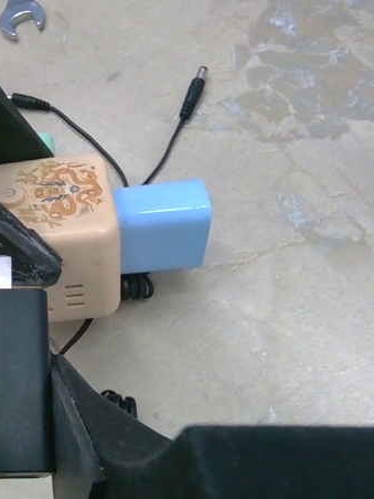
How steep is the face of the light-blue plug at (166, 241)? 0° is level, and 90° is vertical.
64 degrees.
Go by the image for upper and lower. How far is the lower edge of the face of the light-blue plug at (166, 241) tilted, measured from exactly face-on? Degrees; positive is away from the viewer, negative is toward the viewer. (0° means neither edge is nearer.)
39
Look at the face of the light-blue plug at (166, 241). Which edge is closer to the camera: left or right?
The left edge.
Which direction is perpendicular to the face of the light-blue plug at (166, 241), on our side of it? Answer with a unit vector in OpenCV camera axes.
x=0.23, y=0.64, z=-0.74
